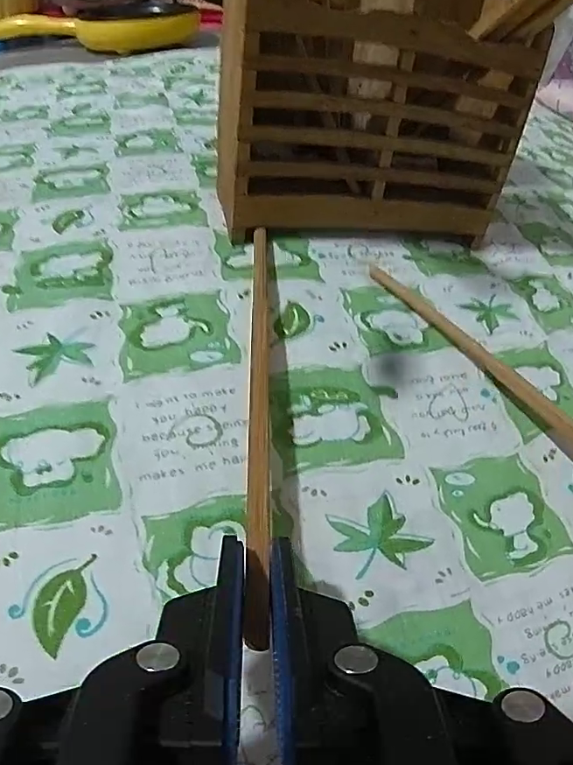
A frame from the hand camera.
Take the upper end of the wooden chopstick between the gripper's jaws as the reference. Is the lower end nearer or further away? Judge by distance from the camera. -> nearer
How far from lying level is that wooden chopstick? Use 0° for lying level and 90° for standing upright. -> 4 deg
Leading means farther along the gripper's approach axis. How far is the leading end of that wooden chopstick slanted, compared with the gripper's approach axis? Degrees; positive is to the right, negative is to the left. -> 1
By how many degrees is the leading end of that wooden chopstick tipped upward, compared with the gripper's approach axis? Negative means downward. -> 32
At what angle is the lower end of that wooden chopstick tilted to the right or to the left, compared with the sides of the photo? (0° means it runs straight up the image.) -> 1 deg left
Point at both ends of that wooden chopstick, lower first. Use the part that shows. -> (255, 650) and (261, 228)
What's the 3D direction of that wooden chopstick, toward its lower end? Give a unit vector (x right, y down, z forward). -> x=0.03, y=0.69, z=-0.72
